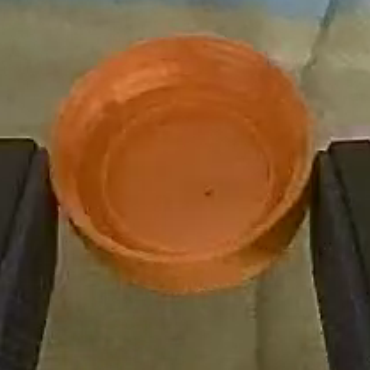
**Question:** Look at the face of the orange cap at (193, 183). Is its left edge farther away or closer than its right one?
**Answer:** Farther away.

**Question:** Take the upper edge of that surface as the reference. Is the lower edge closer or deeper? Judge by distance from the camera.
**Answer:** Closer.

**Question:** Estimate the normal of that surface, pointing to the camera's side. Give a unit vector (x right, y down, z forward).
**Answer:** [-0.21, -0.42, -0.88]

